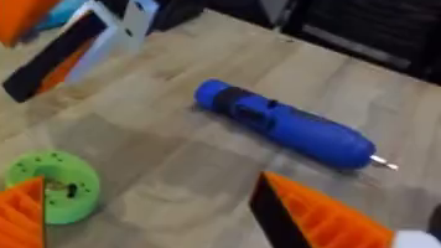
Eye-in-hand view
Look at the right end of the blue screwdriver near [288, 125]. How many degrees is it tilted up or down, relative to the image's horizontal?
23° down
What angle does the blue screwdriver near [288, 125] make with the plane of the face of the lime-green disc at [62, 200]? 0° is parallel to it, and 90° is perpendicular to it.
2°
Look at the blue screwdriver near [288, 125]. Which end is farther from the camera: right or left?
left
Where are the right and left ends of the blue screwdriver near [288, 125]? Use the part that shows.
[395, 171] and [198, 87]
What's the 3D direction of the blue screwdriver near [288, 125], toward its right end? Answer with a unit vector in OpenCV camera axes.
x=0.86, y=0.44, z=-0.25
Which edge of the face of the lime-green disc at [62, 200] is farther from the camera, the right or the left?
right
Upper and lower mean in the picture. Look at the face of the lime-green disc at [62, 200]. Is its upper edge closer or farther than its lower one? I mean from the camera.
farther
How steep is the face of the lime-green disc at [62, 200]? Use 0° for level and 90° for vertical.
2°
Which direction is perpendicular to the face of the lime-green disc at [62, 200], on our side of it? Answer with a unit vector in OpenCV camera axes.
x=0.32, y=-0.81, z=-0.49
